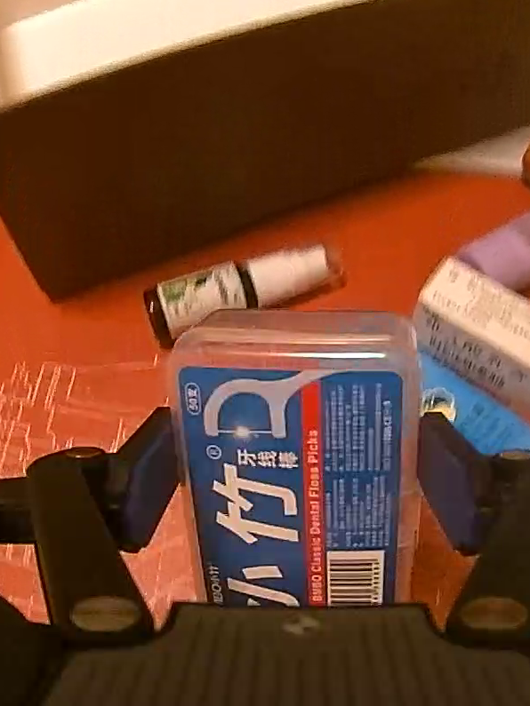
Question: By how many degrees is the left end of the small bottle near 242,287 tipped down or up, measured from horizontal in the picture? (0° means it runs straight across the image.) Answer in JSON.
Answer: {"direction": "down", "degrees": 14}

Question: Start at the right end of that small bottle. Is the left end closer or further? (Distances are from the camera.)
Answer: Closer

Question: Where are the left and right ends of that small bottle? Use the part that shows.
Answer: 145,311 and 339,263

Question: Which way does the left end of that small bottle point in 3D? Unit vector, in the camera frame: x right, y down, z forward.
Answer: [-0.93, 0.26, -0.24]

